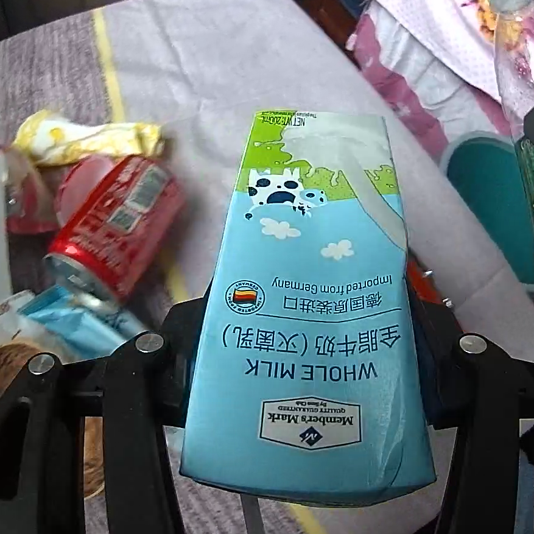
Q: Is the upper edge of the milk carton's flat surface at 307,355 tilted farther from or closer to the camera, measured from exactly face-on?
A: farther
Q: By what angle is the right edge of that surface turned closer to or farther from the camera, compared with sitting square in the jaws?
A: 0 degrees
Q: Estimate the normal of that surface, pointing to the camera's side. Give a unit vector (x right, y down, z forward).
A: x=-0.07, y=-0.58, z=-0.82
